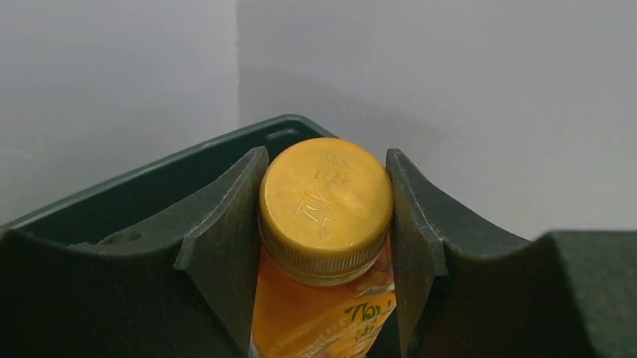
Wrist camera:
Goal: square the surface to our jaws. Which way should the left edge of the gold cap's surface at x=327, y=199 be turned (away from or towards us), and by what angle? turn it away from us by 6°
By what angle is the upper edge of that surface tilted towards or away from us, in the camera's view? away by 31°
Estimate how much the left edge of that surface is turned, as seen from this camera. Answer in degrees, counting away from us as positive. -4
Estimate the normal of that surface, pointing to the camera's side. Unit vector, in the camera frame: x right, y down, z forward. [0.05, -0.55, -0.83]
